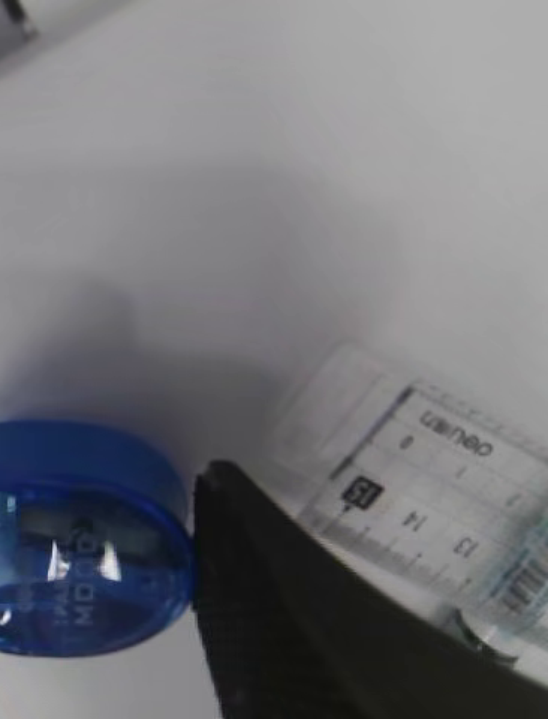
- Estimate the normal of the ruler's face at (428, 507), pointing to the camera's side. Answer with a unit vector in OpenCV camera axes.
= [0.22, 0.43, -0.88]
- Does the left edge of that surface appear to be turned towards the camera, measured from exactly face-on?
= Yes.
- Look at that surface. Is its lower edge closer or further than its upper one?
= Further.
